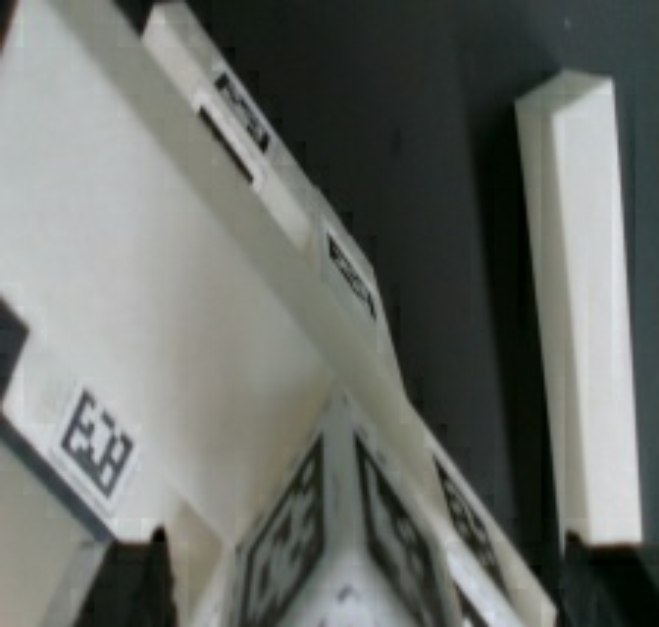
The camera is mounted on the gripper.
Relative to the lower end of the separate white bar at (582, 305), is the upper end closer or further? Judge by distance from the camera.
Closer.
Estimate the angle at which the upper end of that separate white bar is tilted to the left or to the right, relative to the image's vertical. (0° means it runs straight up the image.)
4 degrees left.
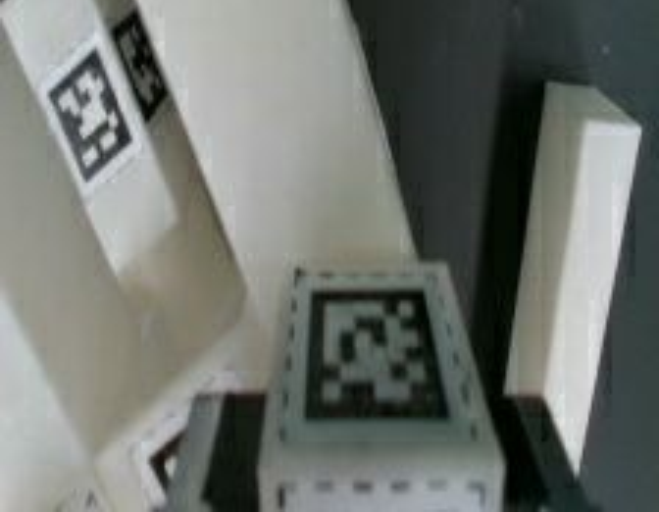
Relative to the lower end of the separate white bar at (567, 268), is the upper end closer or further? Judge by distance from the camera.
Closer.
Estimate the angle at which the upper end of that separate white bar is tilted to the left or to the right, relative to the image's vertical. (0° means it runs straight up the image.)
10 degrees right.
